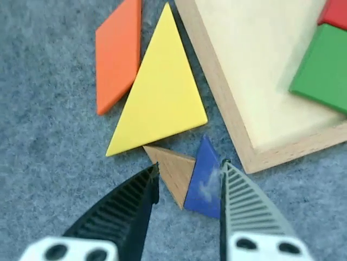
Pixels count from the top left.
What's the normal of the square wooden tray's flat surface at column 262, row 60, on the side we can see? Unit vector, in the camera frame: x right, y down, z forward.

[-0.17, 0.19, -0.97]

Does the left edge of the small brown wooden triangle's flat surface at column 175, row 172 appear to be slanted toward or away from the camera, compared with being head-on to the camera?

Away.

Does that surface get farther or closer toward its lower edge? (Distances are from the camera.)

Farther.

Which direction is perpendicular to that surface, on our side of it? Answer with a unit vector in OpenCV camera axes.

[-0.19, 0.17, -0.97]

